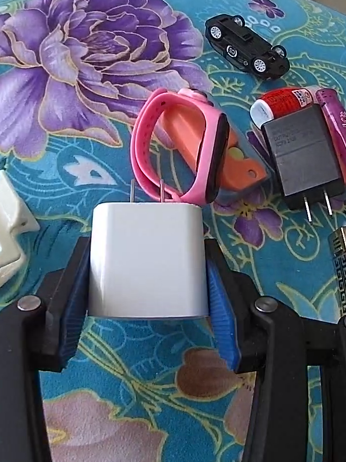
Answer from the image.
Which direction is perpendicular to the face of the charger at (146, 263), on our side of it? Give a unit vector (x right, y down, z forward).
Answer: (0.09, -0.27, -0.96)
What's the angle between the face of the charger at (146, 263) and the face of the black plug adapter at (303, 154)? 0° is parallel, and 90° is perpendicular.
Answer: 34 degrees.
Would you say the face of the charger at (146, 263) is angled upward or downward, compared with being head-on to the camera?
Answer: Up.
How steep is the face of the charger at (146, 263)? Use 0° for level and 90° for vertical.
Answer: 7 degrees.
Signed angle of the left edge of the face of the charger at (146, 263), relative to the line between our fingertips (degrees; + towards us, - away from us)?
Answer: -1
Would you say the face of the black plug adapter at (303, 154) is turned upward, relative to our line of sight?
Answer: Yes.
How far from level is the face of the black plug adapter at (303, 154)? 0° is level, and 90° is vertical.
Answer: 40 degrees.
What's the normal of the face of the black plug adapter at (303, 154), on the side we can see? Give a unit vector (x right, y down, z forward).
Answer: (-0.48, -0.22, -0.85)
